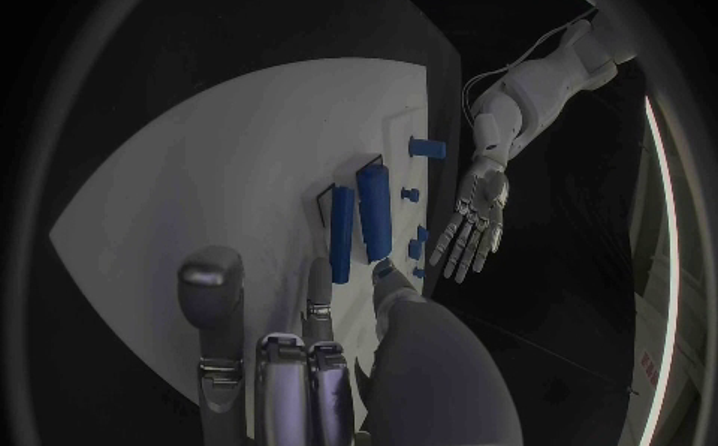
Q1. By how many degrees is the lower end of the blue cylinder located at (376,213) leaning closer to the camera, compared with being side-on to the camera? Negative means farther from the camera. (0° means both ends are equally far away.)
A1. -24

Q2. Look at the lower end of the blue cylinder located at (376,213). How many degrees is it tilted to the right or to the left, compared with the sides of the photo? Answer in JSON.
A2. {"direction": "right", "degrees": 5}

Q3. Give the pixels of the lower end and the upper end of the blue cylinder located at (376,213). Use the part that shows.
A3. (380,260) and (372,165)

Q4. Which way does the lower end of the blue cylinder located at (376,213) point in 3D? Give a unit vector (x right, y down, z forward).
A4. x=0.14, y=0.90, z=0.42

